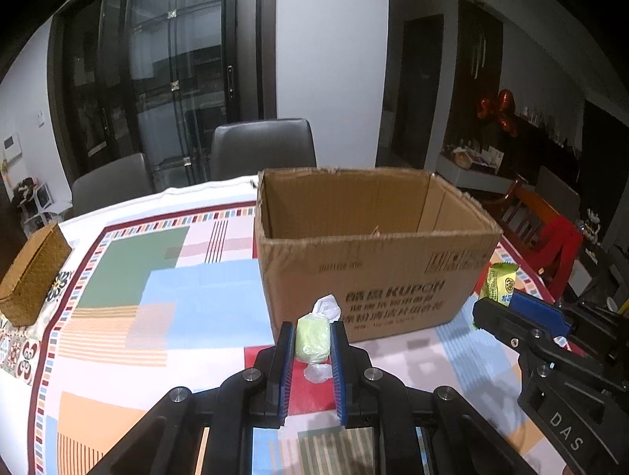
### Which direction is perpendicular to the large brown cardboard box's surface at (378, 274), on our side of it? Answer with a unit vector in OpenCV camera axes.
x=0.14, y=0.58, z=-0.80

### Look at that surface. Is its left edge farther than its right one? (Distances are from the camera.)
nope

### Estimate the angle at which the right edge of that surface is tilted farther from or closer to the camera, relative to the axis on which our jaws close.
7 deg farther

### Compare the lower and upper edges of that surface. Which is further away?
lower

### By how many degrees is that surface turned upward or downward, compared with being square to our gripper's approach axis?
27 deg down

